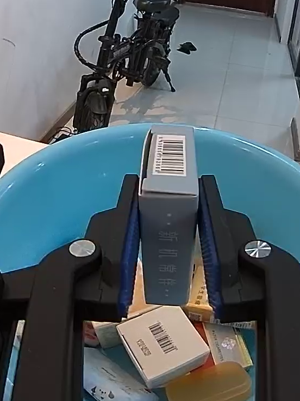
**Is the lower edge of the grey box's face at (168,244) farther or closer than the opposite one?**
farther

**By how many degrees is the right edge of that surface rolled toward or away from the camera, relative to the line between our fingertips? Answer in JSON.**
{"direction": "toward", "degrees": 1}

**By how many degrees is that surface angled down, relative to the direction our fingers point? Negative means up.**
11

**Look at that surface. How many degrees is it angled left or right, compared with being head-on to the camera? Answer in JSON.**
{"direction": "left", "degrees": 2}

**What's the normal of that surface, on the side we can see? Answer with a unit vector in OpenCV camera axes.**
[-0.07, 0.68, -0.73]

